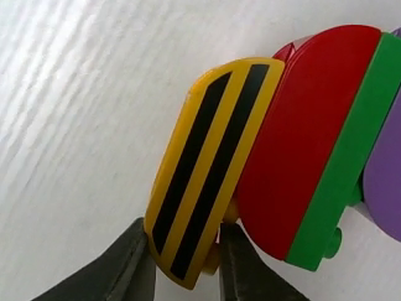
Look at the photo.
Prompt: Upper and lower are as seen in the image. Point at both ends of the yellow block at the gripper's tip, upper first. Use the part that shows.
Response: x=251, y=49 and x=159, y=277

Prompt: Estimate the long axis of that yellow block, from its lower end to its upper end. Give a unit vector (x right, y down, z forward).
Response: x=0.37, y=-0.92, z=-0.14

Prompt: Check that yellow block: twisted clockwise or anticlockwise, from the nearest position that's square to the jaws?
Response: Clockwise.

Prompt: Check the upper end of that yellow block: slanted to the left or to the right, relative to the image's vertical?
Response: To the right.

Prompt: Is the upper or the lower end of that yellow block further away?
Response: The lower end.

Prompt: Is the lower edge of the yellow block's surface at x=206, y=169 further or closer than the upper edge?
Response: Further.

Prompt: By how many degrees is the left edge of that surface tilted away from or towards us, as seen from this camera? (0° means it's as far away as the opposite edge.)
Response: Towards us by 1 deg.

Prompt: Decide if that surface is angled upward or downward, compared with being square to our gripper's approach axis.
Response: Upward.

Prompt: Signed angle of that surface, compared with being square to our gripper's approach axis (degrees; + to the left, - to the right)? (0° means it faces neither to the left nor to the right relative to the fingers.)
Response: -2

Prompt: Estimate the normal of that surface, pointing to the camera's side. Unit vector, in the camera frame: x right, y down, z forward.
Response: x=0.00, y=0.14, z=-0.99

